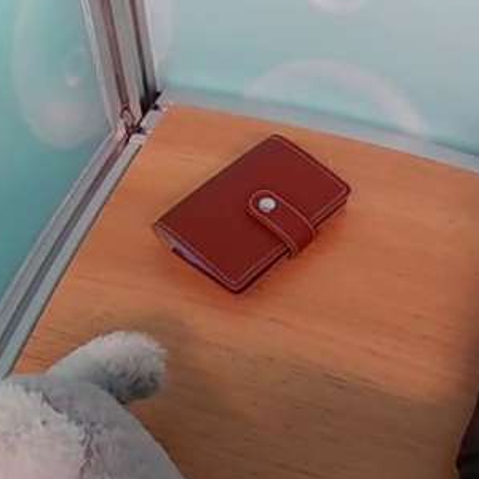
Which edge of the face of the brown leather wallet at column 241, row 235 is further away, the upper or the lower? The upper edge.
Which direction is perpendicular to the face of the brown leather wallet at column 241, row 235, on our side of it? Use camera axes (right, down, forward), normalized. (-0.05, -0.58, -0.81)
